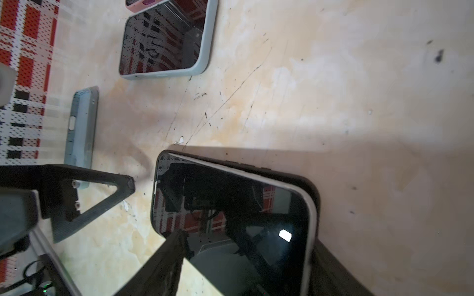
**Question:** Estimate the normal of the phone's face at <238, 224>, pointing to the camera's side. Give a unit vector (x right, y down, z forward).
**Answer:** x=-0.57, y=-0.05, z=-0.82

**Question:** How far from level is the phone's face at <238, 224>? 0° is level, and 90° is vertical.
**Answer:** 4°

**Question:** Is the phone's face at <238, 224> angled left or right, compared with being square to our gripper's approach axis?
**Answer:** left

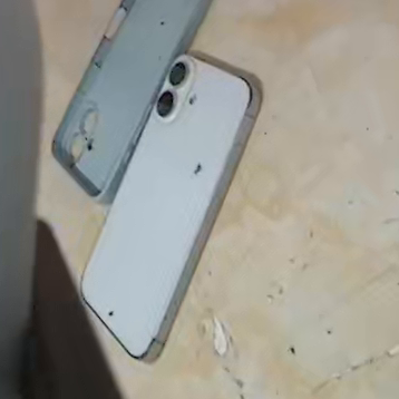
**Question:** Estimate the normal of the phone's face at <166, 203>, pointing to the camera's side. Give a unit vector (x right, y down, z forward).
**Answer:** x=-0.68, y=-0.28, z=-0.68

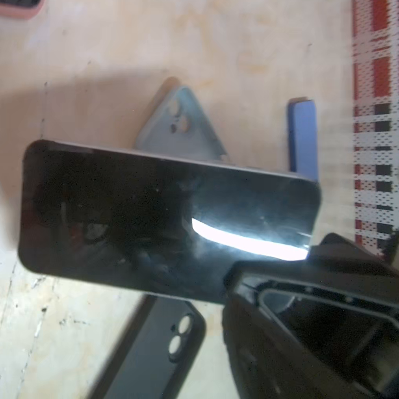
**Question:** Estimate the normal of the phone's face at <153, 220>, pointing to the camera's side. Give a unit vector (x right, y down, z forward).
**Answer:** x=0.32, y=0.30, z=-0.90

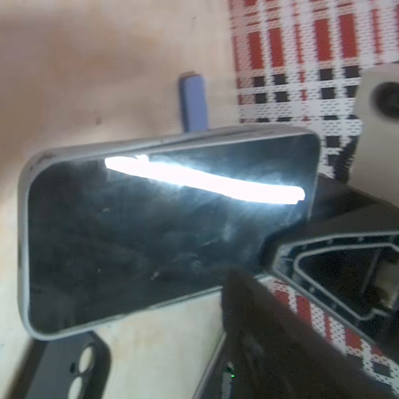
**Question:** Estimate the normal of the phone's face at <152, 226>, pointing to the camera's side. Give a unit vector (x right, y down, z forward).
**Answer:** x=0.61, y=0.41, z=-0.67

